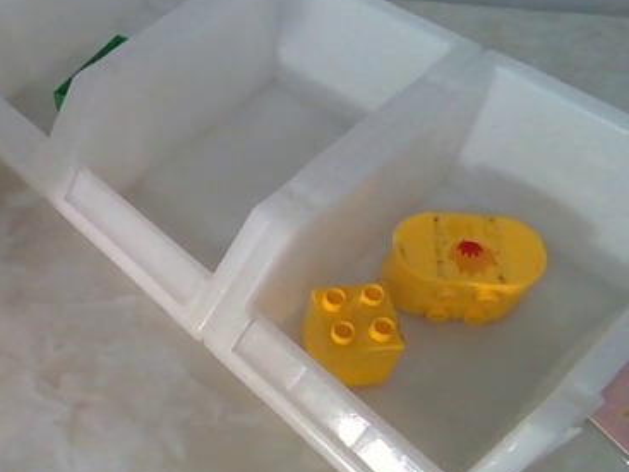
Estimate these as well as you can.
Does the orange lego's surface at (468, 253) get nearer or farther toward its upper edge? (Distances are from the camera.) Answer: Farther
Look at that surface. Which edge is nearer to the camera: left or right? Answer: The left edge
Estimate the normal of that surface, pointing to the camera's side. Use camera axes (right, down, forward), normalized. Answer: x=0.11, y=-0.56, z=-0.82
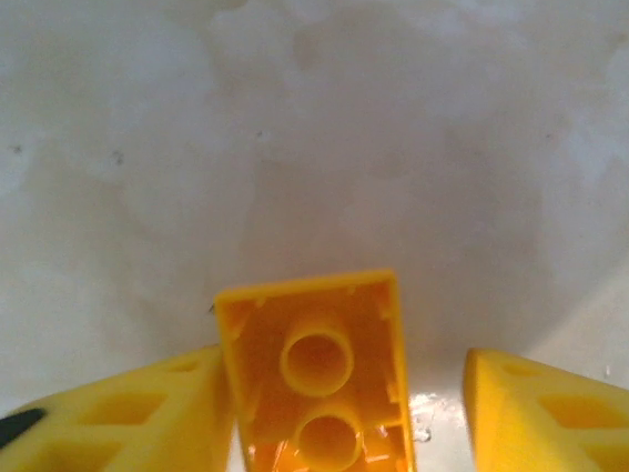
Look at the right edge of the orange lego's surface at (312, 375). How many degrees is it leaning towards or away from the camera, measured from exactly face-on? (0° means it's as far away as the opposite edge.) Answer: Away from the camera by 3°
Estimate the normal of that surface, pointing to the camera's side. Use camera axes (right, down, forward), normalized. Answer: x=0.05, y=0.14, z=-0.99
